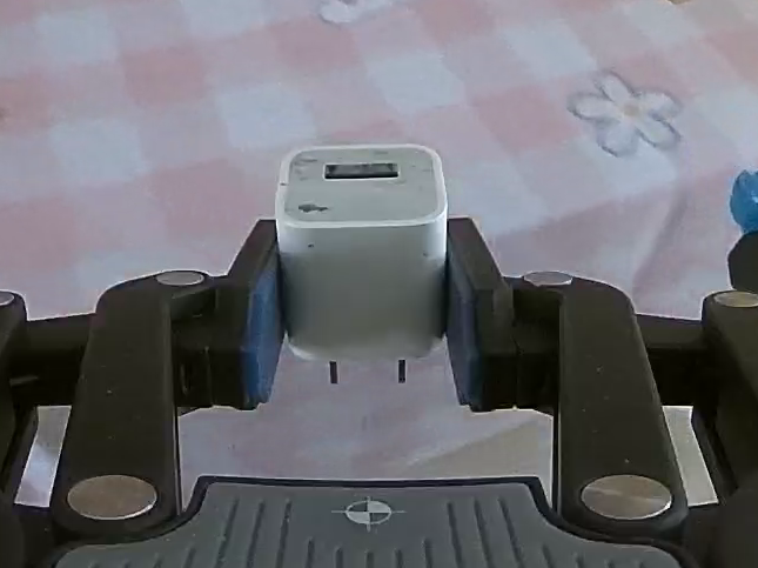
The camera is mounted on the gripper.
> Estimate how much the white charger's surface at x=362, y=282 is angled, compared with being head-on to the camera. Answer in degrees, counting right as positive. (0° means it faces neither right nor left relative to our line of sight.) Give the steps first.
Normal (right, down, forward): x=0.01, y=0.49, z=-0.87
Result: 0
